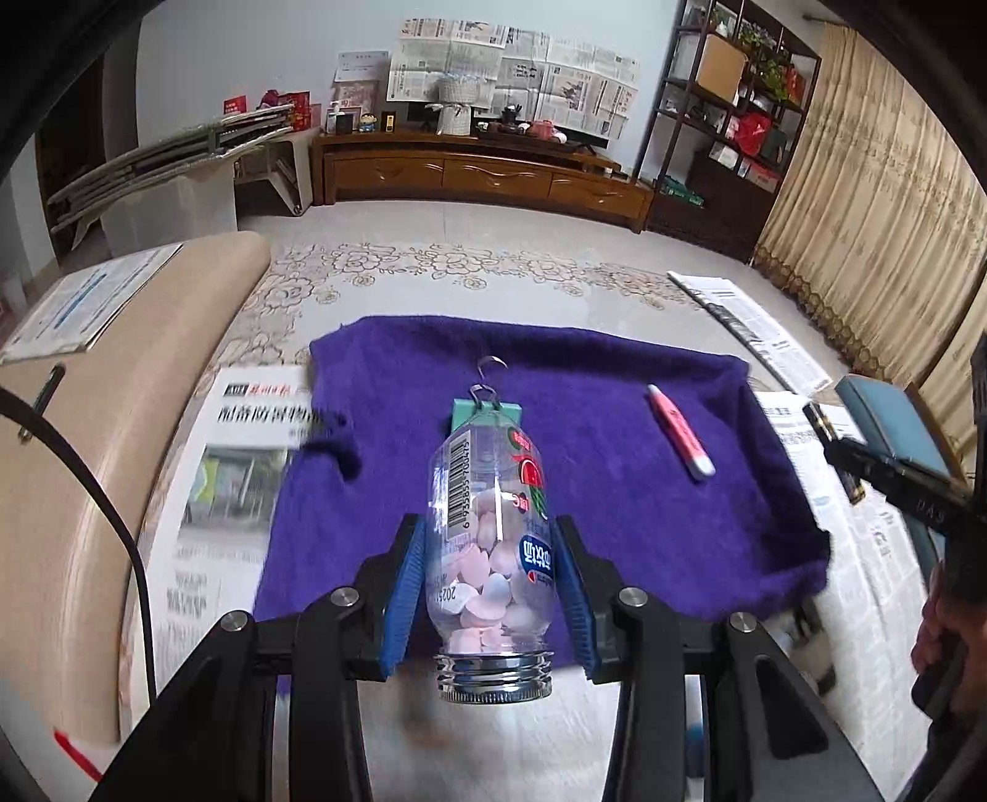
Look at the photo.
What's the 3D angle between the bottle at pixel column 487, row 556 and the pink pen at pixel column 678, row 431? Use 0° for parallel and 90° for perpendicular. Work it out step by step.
Ends: upper column 487, row 408; lower column 486, row 703
Axis, lower to upper (right, down, forward): x=0.00, y=-0.86, z=0.52
Other ends: upper column 648, row 385; lower column 707, row 479
Other axis, lower to upper: x=-0.26, y=-0.72, z=0.65
Result: 18°
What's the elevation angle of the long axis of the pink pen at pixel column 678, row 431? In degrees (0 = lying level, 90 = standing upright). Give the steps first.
Ends: lower column 707, row 479; upper column 648, row 385
Axis, upper to lower (right, down, forward): x=0.26, y=0.72, z=-0.65
Up: x=0.14, y=-0.69, z=-0.71
Result: 0°
